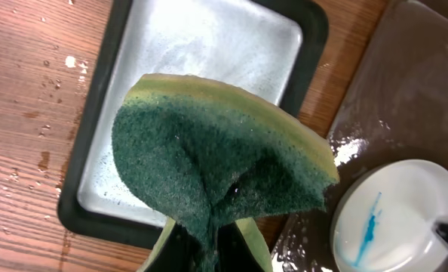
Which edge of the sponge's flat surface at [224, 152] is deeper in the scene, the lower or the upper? lower
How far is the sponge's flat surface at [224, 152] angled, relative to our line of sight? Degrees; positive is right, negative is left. 1
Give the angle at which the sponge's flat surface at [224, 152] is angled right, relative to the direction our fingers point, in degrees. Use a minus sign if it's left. -3
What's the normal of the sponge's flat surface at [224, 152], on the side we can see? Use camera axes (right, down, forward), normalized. x=0.02, y=0.22, z=-0.98
